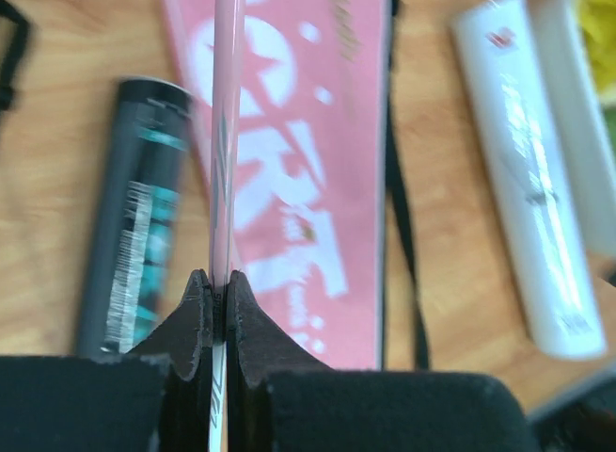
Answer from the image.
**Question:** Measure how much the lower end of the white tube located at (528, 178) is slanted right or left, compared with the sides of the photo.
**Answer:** Right by 14°.

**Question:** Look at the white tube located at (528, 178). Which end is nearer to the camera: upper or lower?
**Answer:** Upper.

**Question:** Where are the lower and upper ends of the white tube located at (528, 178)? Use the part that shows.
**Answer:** (572, 359) and (485, 3)

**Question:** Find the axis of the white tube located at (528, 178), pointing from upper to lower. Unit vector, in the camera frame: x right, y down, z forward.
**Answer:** x=0.29, y=0.94, z=0.16

